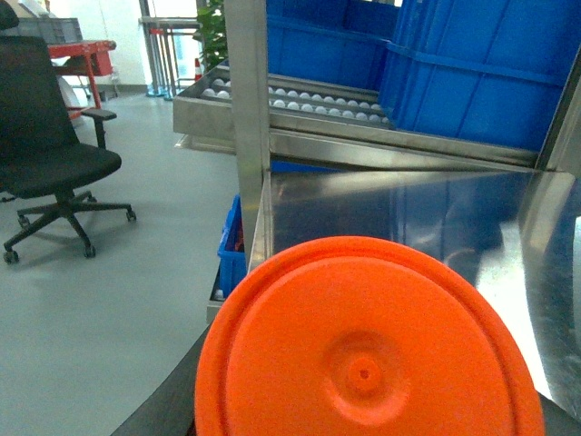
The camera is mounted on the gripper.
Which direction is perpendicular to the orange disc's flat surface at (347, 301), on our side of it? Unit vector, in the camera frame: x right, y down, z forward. x=-0.05, y=-0.12, z=-0.99
